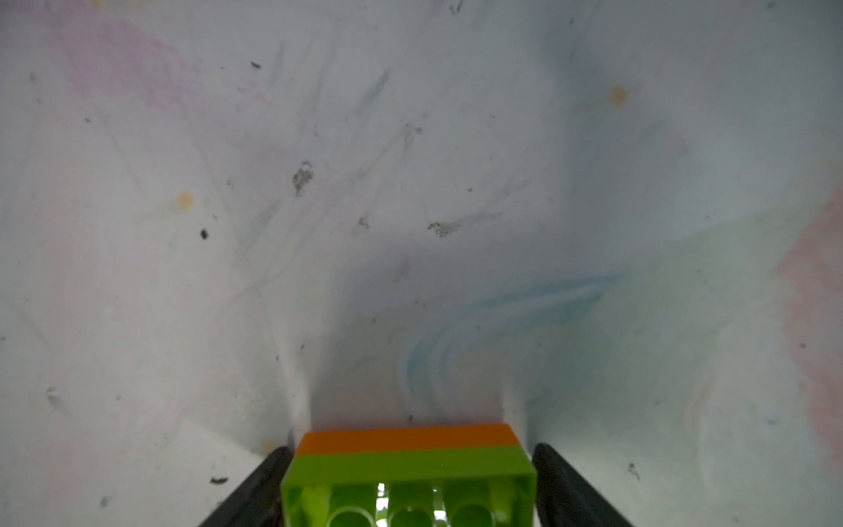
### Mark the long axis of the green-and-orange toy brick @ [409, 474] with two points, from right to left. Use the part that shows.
[535, 471] and [282, 477]

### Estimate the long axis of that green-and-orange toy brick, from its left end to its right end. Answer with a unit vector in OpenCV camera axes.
(1.00, 0.00, 0.07)

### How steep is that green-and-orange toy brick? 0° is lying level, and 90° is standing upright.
0 degrees

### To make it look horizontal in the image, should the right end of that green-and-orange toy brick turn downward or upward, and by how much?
turn it downward by 1 degree

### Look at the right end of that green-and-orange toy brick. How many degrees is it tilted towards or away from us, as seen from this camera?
away from us by 1 degree

